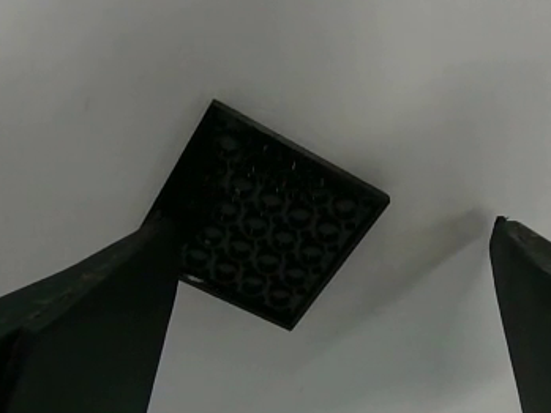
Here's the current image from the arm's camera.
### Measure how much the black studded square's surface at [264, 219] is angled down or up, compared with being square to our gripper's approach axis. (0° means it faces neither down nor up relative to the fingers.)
up by 25°

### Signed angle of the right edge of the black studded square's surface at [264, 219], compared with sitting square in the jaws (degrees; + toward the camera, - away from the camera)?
-1

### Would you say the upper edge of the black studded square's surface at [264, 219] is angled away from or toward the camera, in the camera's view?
toward

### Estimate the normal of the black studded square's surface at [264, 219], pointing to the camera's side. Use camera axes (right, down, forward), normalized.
x=-0.10, y=0.49, z=-0.87

